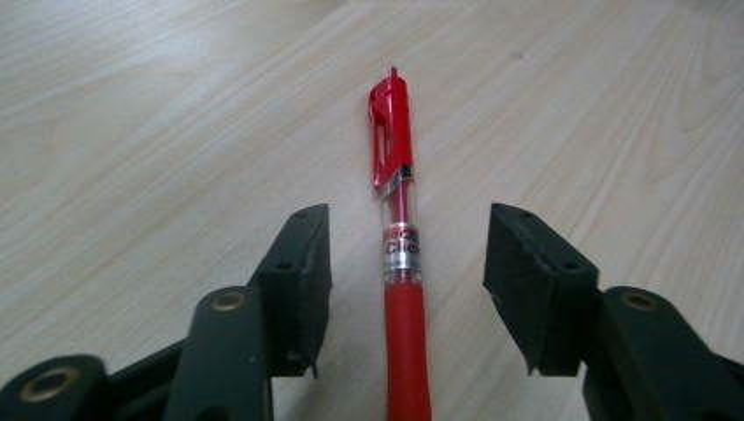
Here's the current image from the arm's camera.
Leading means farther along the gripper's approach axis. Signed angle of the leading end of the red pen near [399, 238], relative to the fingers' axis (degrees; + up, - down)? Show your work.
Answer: Ends: upper [387, 67]; lower [411, 420]
Axis, lower to upper (right, down, forward): [-0.03, -0.89, 0.46]
Fingers: [0.00, -0.30, 0.95]
Result: 45
